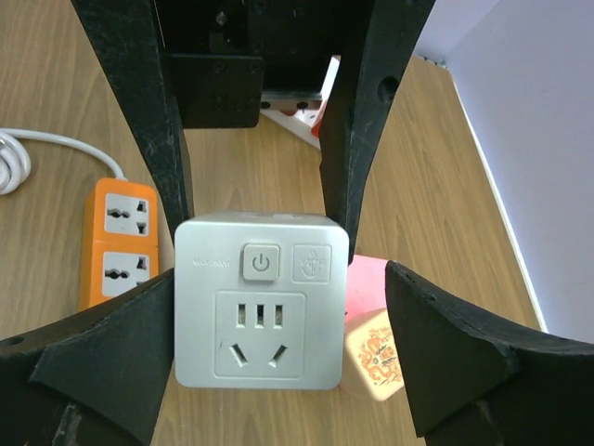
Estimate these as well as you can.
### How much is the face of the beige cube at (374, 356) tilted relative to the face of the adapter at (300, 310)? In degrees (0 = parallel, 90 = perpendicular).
27 degrees

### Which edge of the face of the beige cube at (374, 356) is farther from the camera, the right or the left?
right

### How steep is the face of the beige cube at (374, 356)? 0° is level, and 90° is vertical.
14 degrees

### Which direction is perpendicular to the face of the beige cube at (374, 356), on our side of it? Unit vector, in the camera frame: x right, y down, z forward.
[0.25, -0.34, -0.91]

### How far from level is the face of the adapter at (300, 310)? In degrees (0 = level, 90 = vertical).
38 degrees

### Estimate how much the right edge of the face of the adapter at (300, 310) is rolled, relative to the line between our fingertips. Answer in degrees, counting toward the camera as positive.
-3

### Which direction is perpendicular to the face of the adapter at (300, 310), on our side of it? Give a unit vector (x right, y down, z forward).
[0.04, 0.07, -1.00]

